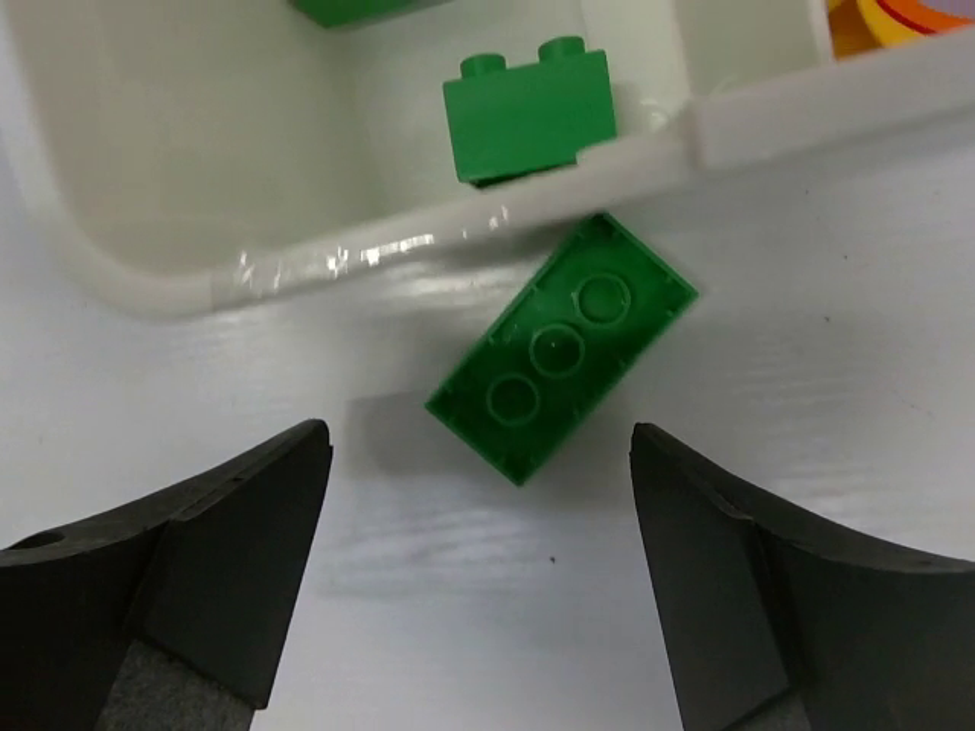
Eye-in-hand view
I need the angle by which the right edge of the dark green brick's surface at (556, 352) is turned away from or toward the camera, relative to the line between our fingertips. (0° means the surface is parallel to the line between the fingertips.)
4° toward
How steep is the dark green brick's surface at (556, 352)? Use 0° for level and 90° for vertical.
2°
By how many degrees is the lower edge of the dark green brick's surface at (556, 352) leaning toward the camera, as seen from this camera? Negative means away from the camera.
-7
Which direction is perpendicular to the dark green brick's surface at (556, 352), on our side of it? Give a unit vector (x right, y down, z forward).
[-0.11, 0.14, -0.98]
